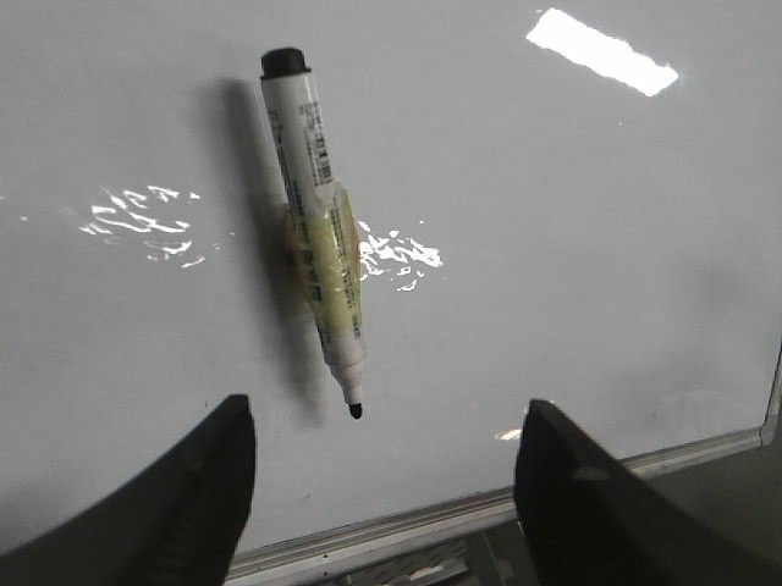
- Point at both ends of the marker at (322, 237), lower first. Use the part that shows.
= (360, 417) and (282, 48)
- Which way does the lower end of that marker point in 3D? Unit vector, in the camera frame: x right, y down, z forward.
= x=0.16, y=0.91, z=0.39
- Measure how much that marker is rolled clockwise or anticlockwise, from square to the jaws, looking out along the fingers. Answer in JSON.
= {"direction": "anticlockwise", "degrees": 12}
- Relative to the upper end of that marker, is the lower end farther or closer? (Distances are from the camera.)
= Farther
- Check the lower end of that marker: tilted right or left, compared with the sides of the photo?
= Right
